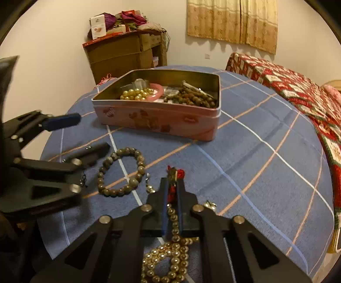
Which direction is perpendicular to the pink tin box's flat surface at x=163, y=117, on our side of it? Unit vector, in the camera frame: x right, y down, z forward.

(-0.29, 0.66, -0.70)

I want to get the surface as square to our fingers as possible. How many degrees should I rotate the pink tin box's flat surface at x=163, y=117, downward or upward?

Turn it upward by 32 degrees.

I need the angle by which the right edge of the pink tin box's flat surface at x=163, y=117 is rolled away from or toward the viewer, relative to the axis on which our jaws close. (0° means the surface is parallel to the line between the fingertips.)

Toward the viewer by 17 degrees.

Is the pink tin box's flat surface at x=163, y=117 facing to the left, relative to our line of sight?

Yes.

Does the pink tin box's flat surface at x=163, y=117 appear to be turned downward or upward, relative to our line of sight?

Downward.

